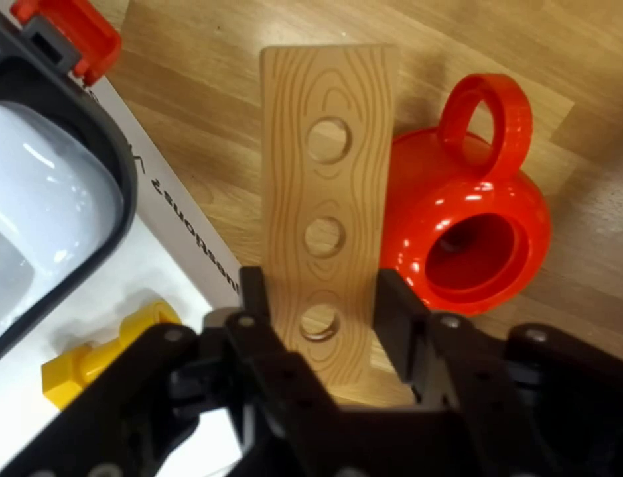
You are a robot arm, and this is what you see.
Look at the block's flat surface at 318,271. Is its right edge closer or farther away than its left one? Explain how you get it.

Normal (right, down, forward): x=0.19, y=0.35, z=-0.92
Result: Farther away

